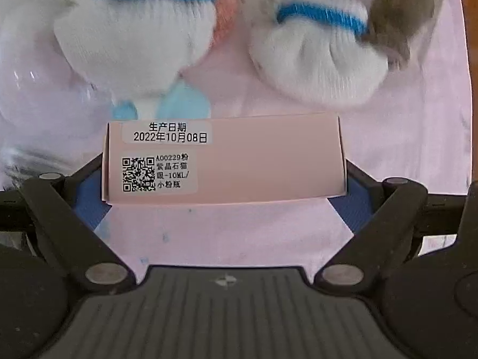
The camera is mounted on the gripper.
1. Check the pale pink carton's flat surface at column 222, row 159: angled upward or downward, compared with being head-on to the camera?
up
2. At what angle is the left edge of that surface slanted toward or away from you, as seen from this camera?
toward by 1 degree
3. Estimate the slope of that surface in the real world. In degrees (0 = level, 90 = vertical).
3 degrees
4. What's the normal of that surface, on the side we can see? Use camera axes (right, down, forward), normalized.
[0.05, -0.14, -0.99]
